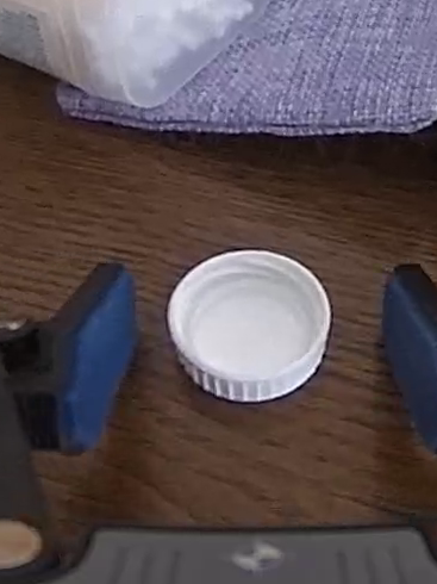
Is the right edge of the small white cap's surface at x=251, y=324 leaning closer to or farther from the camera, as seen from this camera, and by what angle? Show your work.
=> Normal (right, down, forward): x=-0.05, y=-0.52, z=-0.85
Result: closer by 1°
